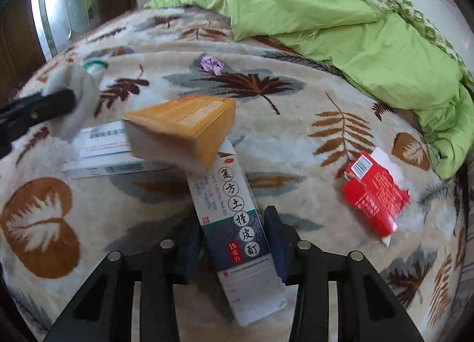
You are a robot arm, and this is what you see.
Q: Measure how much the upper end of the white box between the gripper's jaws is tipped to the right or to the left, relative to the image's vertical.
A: to the left by 16 deg
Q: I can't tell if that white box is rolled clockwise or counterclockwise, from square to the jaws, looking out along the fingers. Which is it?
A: counterclockwise
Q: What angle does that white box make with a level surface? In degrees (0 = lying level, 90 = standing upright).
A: 5 deg
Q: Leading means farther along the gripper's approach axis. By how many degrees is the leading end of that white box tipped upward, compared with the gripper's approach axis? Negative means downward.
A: 52
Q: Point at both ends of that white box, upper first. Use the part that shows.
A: 210,142 and 262,321
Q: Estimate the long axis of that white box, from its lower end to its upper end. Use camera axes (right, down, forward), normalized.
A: [-0.27, -0.90, 0.33]
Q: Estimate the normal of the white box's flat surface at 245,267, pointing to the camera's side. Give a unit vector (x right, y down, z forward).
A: [0.12, -0.33, -0.93]
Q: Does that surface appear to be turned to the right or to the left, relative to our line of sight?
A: to the right
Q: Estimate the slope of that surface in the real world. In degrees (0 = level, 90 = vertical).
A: 8 deg
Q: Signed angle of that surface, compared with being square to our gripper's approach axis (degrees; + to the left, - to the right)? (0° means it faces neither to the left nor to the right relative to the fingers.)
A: -7
